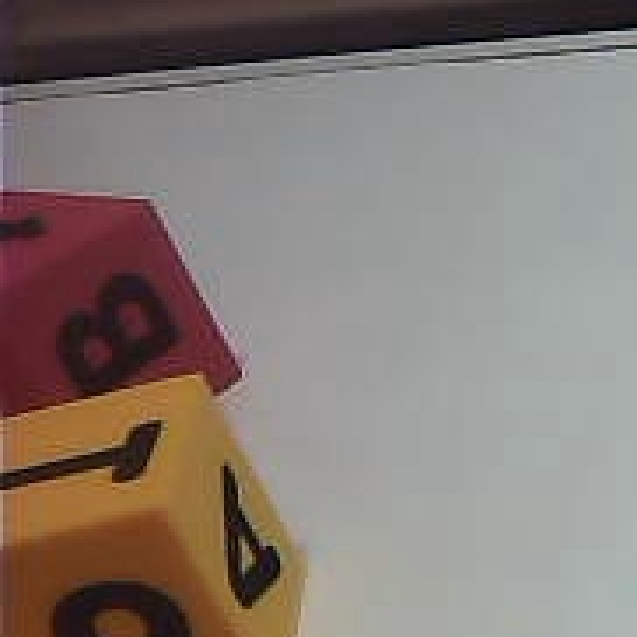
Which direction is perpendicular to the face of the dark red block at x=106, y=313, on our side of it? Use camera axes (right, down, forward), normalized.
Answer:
(0.66, 0.09, -0.75)
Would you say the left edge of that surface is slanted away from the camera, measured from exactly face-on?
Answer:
no
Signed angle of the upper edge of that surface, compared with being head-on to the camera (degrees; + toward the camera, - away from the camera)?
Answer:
6
